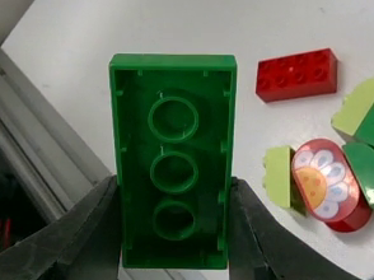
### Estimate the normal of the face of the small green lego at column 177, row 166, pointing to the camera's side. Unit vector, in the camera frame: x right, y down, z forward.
(0.01, 0.43, -0.90)

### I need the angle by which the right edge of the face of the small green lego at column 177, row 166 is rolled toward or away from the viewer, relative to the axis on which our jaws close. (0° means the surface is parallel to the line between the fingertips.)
Away by 2°.

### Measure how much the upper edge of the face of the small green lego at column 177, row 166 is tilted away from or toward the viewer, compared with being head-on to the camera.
Toward by 28°.

